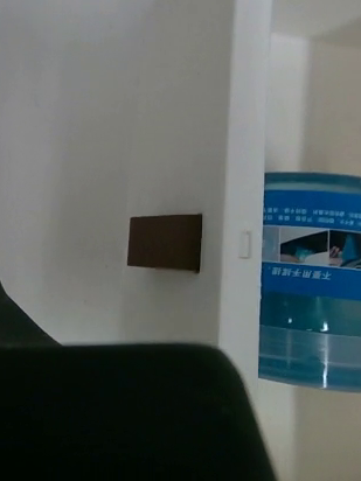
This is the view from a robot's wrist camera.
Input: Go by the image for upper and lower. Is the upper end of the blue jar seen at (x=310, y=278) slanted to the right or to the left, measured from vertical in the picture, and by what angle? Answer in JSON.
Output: {"direction": "right", "degrees": 3}
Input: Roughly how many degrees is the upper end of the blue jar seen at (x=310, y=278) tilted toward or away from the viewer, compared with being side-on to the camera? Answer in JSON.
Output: {"direction": "none", "degrees": 0}
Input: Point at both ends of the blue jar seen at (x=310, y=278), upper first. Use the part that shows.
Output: (x=315, y=173) and (x=305, y=387)
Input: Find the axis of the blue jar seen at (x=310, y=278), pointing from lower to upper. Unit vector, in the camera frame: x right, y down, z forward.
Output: (0.08, -1.00, 0.05)
